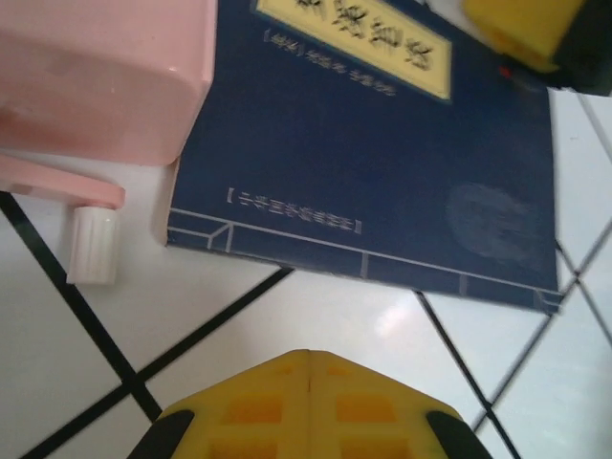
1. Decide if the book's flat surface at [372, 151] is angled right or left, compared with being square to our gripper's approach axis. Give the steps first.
Normal (right, down, forward): [0.46, -0.17, -0.87]
Fingers: [0.00, -0.44, 0.90]
Result: Right.
